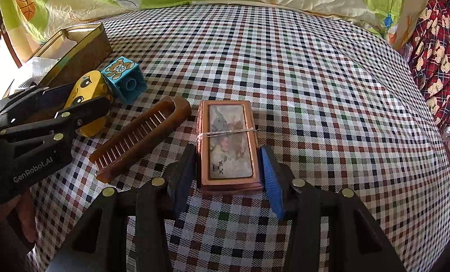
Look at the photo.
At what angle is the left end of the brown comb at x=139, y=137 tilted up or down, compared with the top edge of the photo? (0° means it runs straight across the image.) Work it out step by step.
Ends: left x=93, y=174; right x=187, y=100
Result: Down by 38 deg.
